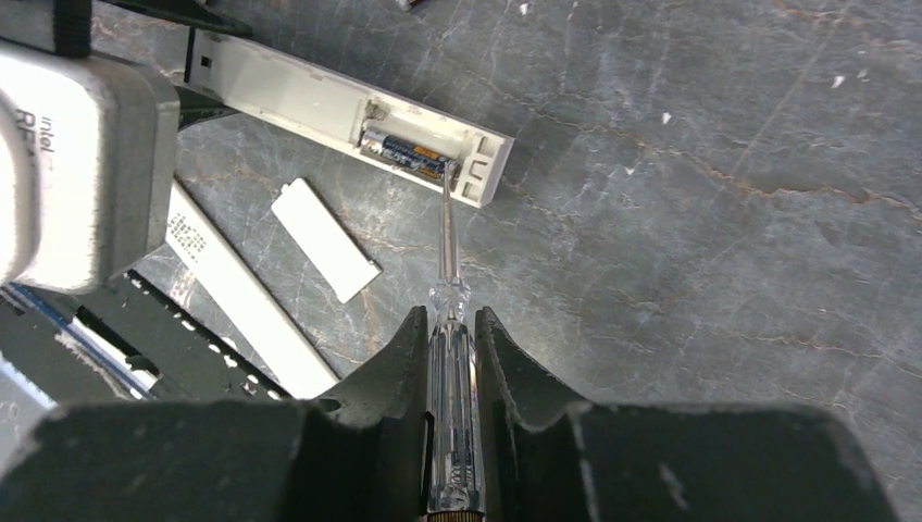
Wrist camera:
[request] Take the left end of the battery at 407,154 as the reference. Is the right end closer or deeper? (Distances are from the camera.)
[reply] Closer.
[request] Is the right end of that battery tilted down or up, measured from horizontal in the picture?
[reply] Down.
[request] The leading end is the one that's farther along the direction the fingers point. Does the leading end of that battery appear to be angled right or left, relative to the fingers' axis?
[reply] Left.
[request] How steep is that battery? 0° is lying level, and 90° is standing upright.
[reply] 4°.
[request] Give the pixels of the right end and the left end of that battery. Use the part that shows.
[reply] 451,172 and 361,136
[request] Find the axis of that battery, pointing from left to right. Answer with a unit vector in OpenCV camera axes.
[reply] (0.92, 0.39, -0.11)
